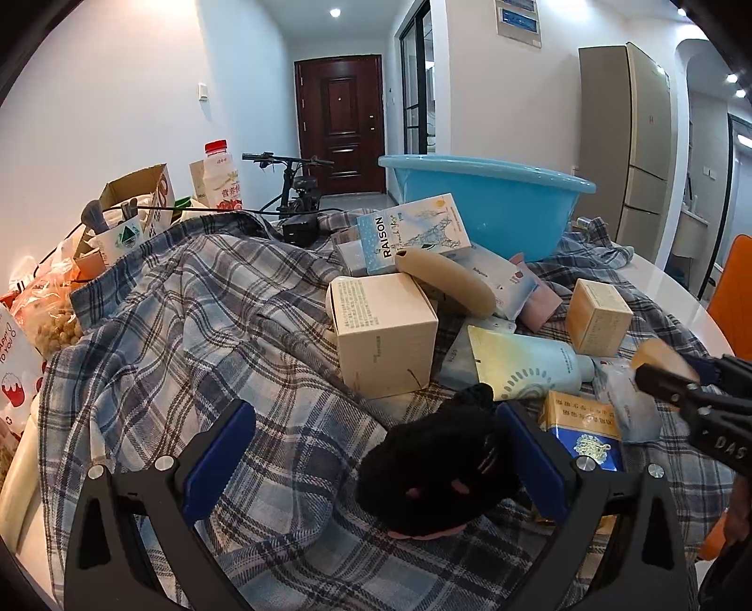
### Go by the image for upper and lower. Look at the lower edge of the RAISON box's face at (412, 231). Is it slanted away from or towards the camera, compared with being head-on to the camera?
towards the camera

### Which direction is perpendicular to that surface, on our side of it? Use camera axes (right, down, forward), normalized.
[-0.24, -0.26, -0.94]

